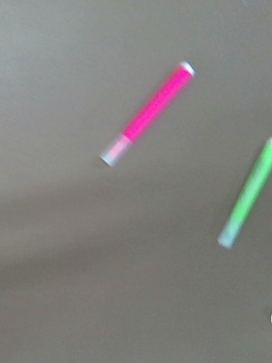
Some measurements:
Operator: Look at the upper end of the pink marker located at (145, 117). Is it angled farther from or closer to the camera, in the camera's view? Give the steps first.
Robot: Ends: upper (190, 65); lower (105, 162)
Axis, lower to upper (right, down, forward): (0.66, -0.75, 0.10)
Result: Farther from the camera
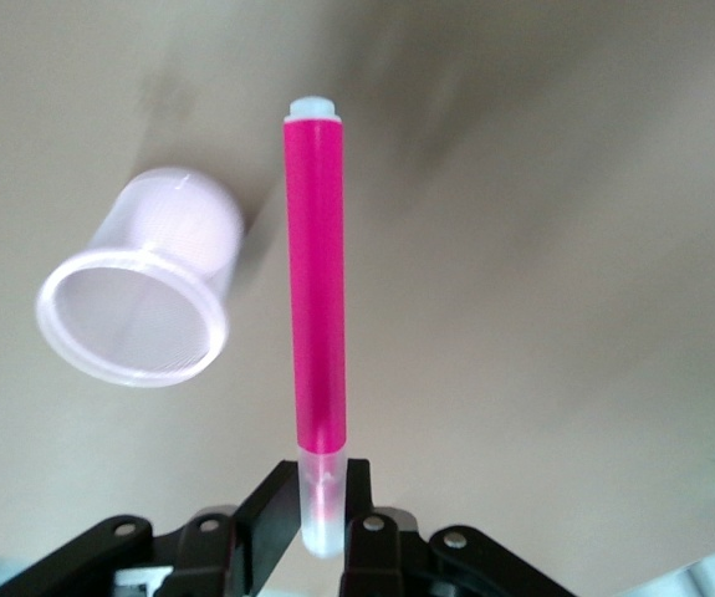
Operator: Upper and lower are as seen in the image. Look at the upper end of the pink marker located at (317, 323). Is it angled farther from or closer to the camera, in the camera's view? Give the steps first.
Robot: Ends: upper (312, 97); lower (322, 556)
Axis, lower to upper (right, down, forward): (0.00, -0.96, -0.27)
Result: Closer to the camera
